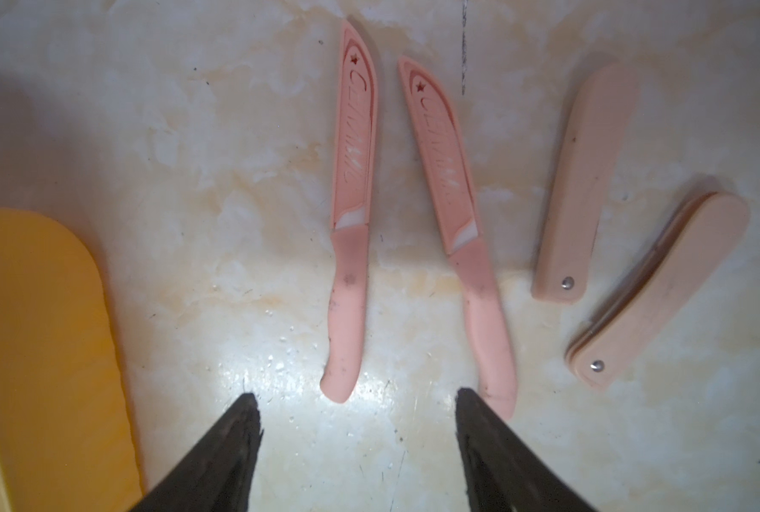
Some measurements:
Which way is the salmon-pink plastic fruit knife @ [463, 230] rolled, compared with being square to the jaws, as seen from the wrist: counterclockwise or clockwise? CCW
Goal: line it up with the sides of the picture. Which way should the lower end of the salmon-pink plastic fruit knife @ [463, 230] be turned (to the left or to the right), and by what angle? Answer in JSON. {"turn": "left", "degrees": 14}
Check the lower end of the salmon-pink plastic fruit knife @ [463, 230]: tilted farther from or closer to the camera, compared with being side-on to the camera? farther
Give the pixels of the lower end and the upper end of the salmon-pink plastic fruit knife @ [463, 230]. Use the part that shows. [509, 418] and [418, 48]
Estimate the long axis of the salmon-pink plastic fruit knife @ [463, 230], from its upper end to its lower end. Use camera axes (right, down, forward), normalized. (0.28, 0.95, 0.13)
